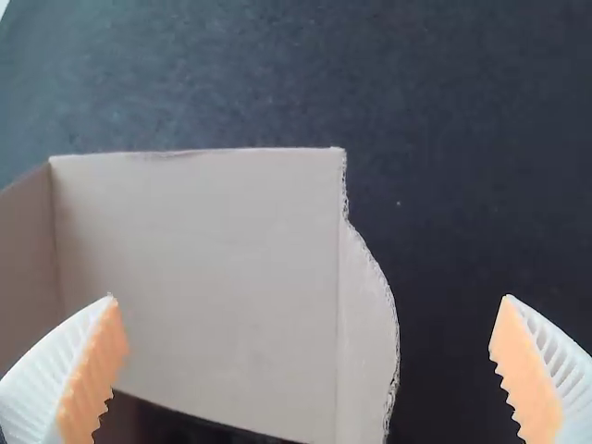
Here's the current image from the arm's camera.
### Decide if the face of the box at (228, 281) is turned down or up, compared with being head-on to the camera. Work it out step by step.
Normal (right, down, forward): x=-0.34, y=0.14, z=-0.93
Result: Down

